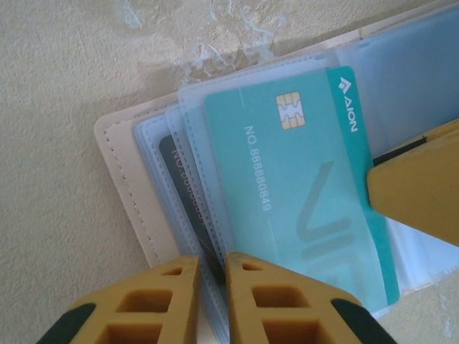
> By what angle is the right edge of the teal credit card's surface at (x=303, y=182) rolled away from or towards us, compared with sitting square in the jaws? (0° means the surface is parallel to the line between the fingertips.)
Away by 14 deg.
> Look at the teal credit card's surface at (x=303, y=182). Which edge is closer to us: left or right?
Left.
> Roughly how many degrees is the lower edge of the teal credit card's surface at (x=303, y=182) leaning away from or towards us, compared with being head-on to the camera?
Away by 6 deg.
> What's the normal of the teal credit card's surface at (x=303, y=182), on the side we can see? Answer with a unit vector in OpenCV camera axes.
[0.30, 0.07, -0.95]
